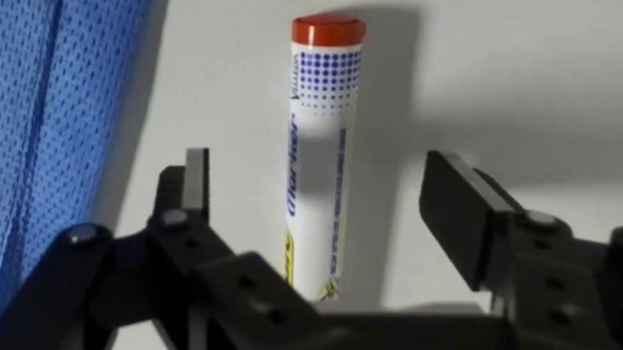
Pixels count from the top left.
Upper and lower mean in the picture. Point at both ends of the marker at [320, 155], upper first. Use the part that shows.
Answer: [330, 13] and [309, 300]
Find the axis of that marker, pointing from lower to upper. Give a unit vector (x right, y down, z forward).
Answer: (0.07, -0.90, -0.42)
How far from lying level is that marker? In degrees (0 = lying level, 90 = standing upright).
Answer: 2 degrees
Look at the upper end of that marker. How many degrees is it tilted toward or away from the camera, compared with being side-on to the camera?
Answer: toward by 24 degrees
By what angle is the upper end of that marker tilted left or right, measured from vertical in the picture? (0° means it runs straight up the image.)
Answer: right by 4 degrees
